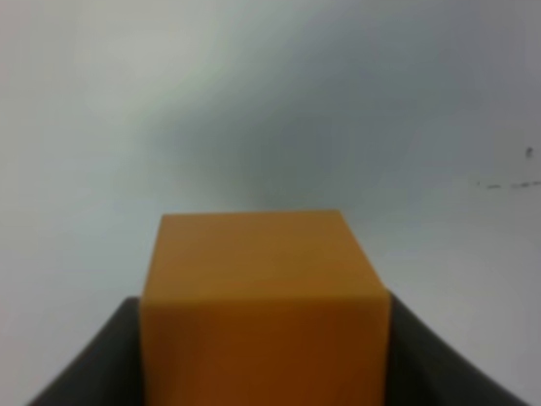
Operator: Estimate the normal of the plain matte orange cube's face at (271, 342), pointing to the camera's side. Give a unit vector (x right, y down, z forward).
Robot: (0.13, 0.18, -0.97)
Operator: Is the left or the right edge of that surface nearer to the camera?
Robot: Left.
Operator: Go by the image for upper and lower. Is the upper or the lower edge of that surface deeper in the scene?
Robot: Lower.
